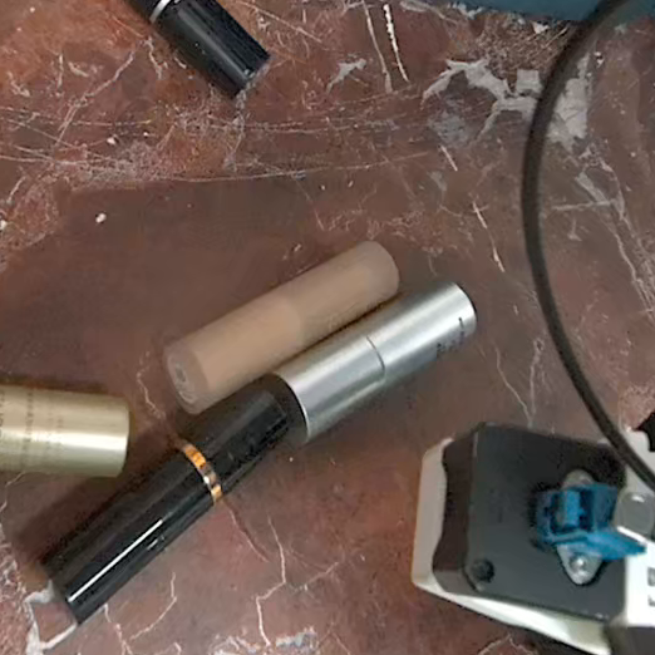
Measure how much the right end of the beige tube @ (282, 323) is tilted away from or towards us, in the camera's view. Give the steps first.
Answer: Ends: right (393, 259); left (171, 387)
Axis, left to right (right, down, forward): (0.74, -0.42, 0.53)
Result: away by 30 degrees
